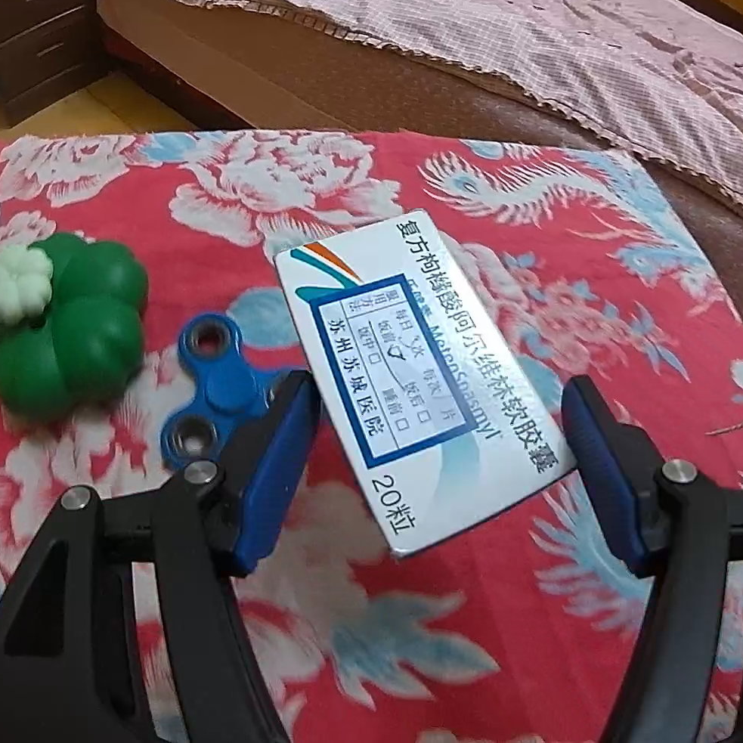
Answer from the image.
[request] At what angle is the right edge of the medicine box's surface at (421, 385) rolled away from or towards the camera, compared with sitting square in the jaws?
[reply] away from the camera by 7°
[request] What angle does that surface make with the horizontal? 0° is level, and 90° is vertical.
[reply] 9°
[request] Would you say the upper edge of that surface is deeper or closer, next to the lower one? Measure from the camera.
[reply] deeper
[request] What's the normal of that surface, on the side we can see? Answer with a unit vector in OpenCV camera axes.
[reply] (-0.01, -0.38, -0.93)
